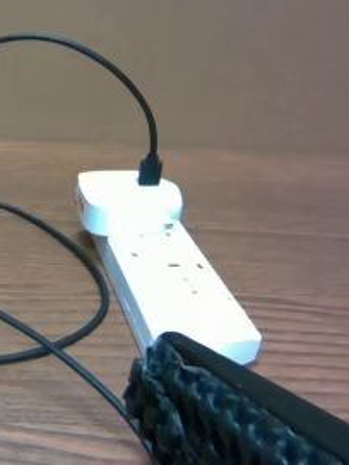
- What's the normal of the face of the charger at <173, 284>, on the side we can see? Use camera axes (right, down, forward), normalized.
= x=0.17, y=-0.83, z=-0.54
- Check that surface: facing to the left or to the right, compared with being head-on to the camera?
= right
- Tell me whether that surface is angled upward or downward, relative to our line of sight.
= up
